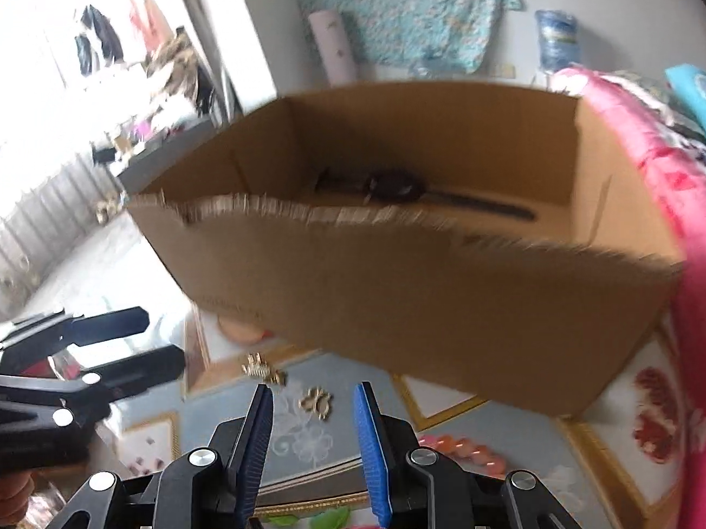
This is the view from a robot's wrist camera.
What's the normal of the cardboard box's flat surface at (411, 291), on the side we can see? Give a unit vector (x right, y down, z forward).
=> x=-0.41, y=0.67, z=-0.62
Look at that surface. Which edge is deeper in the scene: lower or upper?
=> Lower.
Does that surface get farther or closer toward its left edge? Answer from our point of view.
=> Farther.
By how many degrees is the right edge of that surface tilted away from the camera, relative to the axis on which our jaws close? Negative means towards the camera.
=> -28
